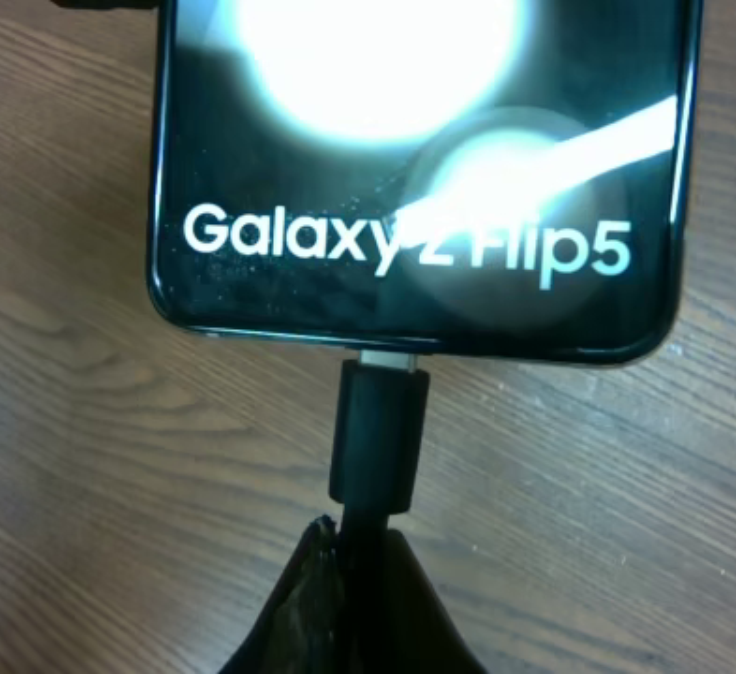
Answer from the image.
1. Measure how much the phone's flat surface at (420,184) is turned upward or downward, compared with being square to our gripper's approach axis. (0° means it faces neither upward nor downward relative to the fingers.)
Up by 21°.
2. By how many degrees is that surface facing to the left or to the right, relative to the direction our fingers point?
Left by 7°.
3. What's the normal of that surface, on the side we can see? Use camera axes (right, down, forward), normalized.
[-0.13, 0.07, -0.99]
